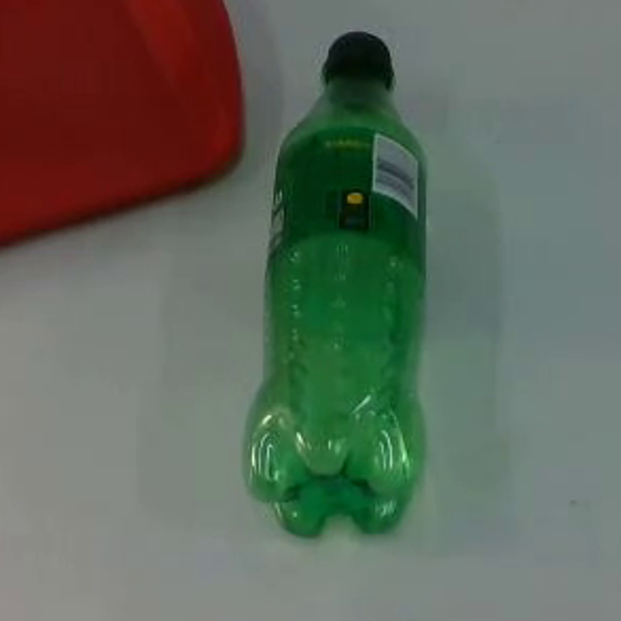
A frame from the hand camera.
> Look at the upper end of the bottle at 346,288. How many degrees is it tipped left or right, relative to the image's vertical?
Right by 3°.
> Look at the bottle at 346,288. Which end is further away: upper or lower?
The upper end.
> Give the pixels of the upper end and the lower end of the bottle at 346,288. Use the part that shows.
360,32 and 331,536
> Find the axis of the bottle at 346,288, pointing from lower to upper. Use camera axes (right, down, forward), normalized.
[0.06, -0.80, 0.59]
